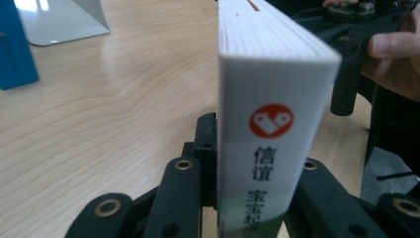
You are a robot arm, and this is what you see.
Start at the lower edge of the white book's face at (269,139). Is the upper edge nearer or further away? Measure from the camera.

Nearer.

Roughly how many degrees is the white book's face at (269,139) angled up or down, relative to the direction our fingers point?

19 degrees down.

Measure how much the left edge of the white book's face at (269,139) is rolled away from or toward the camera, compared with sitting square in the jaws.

2 degrees away.

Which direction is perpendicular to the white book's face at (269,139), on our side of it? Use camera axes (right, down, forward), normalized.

[-0.04, 0.60, -0.80]

